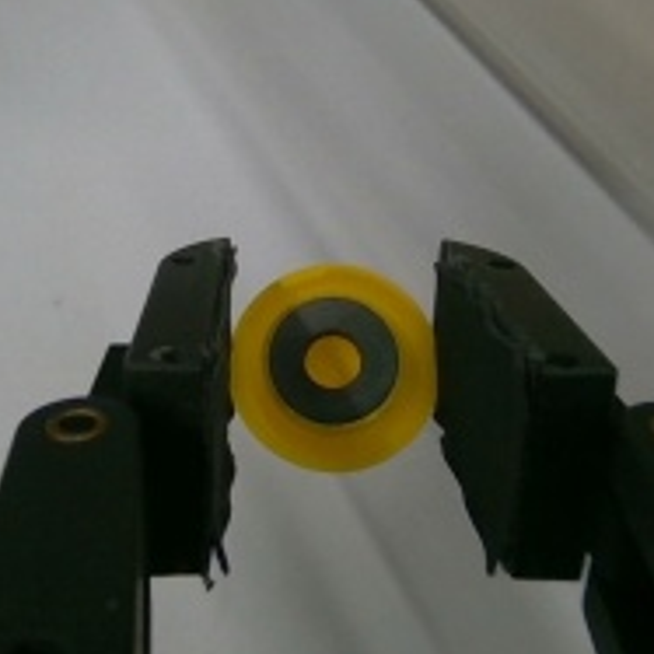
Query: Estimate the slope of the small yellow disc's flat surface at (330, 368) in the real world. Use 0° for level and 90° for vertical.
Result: 15 degrees
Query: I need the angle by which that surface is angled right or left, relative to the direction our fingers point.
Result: left by 3 degrees
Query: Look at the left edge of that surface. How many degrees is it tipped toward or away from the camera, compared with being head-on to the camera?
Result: toward by 4 degrees
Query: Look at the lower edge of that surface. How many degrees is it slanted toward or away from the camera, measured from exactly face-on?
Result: toward by 2 degrees
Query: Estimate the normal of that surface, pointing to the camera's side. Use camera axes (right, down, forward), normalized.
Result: x=0.06, y=-0.08, z=-1.00
